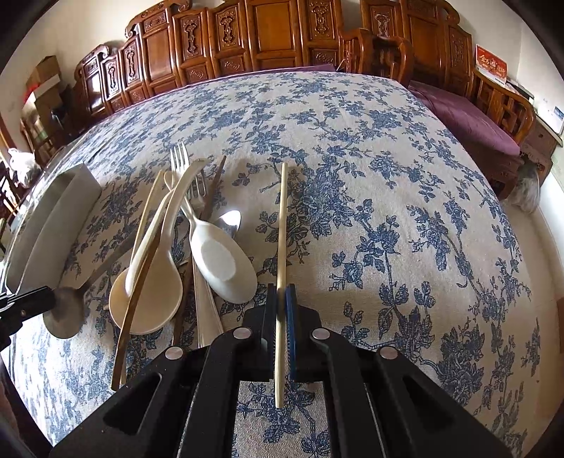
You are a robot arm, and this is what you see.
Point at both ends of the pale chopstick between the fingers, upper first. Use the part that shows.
(283, 162) and (279, 408)

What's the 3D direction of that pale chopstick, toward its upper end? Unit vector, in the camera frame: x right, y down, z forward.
(0.01, -0.79, 0.61)

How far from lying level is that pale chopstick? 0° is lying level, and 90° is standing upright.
2°

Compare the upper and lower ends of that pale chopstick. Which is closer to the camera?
lower

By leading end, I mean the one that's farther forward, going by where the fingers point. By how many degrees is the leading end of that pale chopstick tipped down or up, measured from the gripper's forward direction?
40° up

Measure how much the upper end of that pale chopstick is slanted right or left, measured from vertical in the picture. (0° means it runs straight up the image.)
1° right

